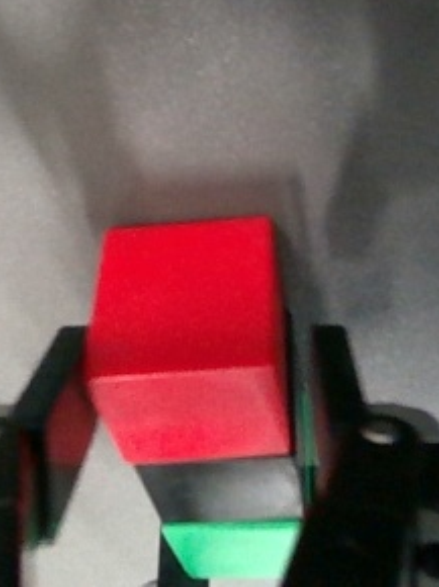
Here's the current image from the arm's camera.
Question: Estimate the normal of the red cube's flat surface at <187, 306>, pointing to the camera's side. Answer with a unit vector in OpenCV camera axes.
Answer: x=-0.16, y=-0.47, z=-0.87

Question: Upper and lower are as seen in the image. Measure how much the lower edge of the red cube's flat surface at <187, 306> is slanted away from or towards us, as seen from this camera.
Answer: Towards by 28 degrees.

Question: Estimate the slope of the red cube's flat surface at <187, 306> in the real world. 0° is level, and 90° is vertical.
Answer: 80 degrees.

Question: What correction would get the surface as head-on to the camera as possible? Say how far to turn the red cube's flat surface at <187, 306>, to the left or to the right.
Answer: Turn it right by 13 degrees.

